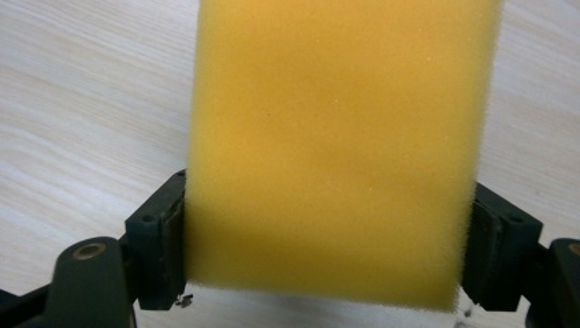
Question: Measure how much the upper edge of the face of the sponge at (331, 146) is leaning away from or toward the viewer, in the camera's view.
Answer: 3 degrees toward

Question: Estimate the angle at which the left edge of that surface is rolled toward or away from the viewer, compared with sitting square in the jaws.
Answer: 3 degrees away

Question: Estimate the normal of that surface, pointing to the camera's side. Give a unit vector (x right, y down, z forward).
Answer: (-0.05, 0.11, -0.99)

